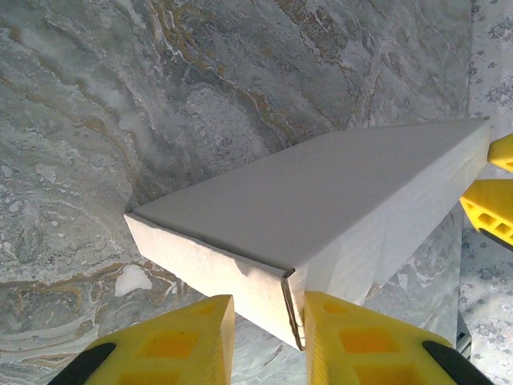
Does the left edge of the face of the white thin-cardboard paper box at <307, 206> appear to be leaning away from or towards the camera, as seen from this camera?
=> Away
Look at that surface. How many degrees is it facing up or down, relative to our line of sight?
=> Up by 67 deg
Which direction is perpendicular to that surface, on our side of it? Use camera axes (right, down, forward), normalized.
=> [-0.23, -0.92, -0.30]
